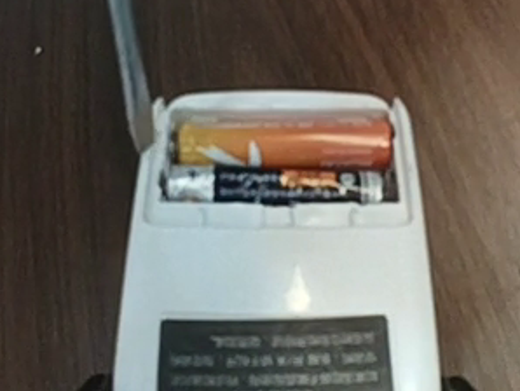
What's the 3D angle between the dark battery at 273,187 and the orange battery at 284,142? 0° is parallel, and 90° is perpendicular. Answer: 3 deg
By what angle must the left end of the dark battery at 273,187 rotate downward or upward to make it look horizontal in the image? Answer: Turn it 1 deg downward
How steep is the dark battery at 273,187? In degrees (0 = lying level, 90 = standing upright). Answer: 13 deg
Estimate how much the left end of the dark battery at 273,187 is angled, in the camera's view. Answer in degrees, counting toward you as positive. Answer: -1
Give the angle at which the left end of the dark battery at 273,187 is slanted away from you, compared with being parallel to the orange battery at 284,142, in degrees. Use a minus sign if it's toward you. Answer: -3
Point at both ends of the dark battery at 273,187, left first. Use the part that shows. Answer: 164,184 and 383,187
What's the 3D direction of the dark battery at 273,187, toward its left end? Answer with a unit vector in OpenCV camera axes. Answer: (-1.00, -0.02, 0.05)
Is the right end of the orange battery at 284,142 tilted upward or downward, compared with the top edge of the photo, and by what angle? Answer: 0 deg
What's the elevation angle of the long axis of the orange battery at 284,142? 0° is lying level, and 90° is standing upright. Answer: 10 deg
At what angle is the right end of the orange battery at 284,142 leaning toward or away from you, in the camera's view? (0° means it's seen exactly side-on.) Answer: 3 deg toward me
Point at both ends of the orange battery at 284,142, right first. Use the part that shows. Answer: 391,142 and 177,142
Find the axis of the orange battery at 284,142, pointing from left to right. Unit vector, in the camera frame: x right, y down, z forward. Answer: (1.00, 0.01, -0.09)
